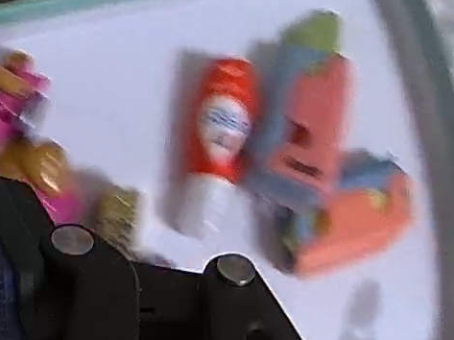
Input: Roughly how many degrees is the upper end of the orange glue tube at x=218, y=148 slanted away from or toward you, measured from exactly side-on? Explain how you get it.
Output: Ends: upper x=234, y=57; lower x=195, y=237
Axis, lower to upper (right, down, forward): x=0.19, y=-0.97, z=0.18
Result: Away by 12 degrees
